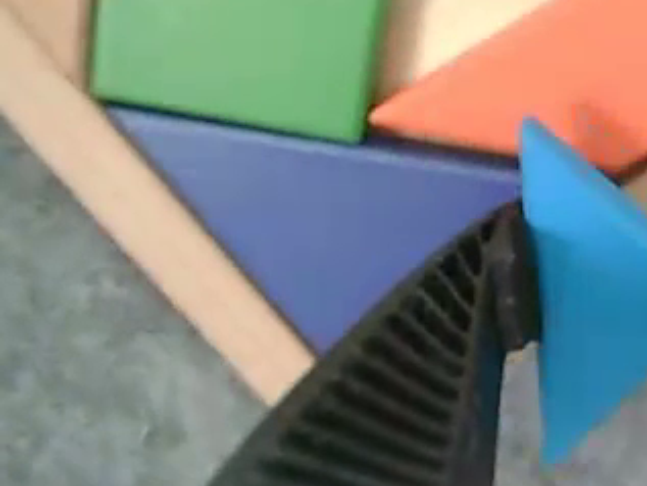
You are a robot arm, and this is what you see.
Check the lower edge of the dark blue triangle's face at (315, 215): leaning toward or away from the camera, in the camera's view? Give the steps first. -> Normal (right, down, forward): (-0.25, 0.37, -0.89)
Result: Away.
